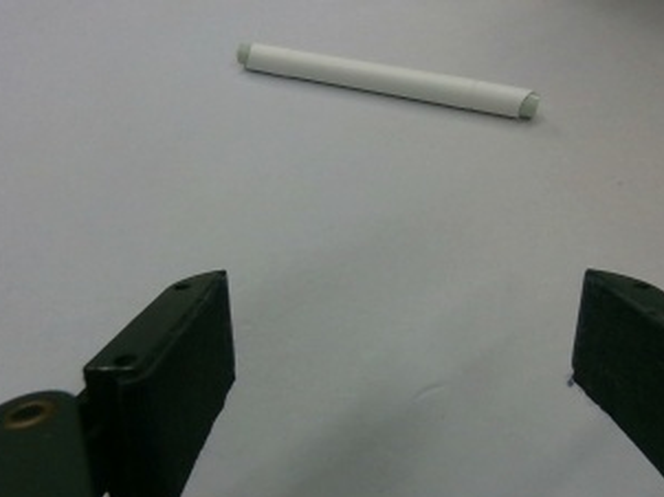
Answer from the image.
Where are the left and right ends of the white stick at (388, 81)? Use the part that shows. (236, 54) and (538, 108)
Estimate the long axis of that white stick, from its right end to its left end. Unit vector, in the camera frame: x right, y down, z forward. (-0.93, -0.24, 0.27)
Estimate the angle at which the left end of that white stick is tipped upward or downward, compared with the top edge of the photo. 10° upward
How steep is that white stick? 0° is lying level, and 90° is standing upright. 0°
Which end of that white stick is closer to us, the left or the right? The right end
